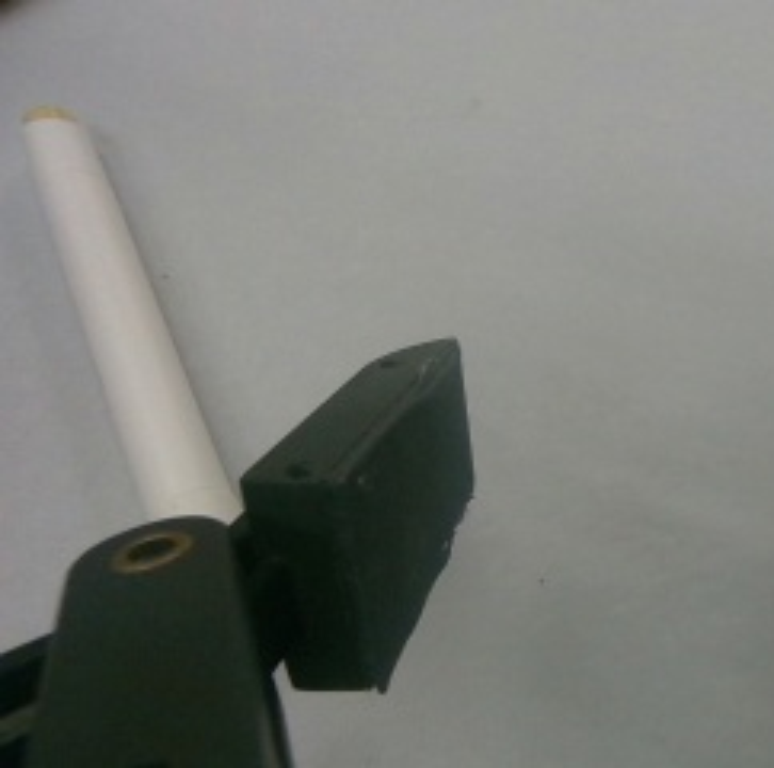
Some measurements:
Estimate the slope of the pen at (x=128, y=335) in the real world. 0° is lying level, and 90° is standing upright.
1°
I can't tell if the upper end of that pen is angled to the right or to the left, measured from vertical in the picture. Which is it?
to the left
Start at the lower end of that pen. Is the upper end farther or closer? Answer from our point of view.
farther
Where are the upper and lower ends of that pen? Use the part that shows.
(x=49, y=110) and (x=195, y=532)
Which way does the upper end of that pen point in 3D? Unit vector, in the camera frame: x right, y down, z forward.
x=-0.36, y=-0.70, z=0.62
